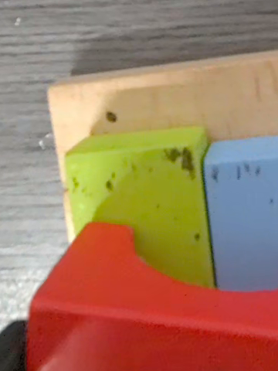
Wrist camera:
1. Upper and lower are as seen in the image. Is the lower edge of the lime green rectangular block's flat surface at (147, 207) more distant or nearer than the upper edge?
More distant.
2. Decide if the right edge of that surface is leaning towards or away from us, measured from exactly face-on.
Towards.
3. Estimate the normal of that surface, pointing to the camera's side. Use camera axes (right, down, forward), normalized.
[-0.29, 0.34, -0.90]
